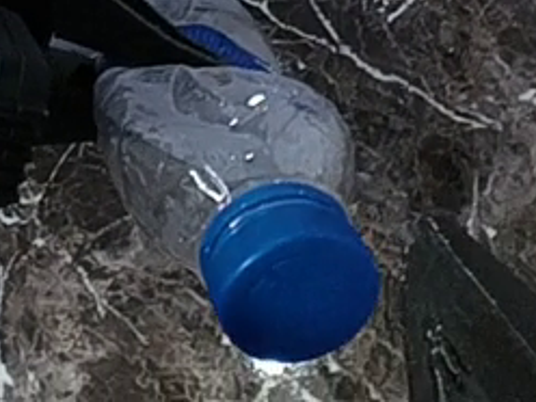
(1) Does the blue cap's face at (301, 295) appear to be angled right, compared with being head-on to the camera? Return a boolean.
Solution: True
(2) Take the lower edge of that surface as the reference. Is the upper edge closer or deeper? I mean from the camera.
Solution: Closer
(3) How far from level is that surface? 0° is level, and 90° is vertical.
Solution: 60 degrees
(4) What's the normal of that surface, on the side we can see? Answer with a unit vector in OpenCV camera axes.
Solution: x=0.23, y=0.40, z=-0.89
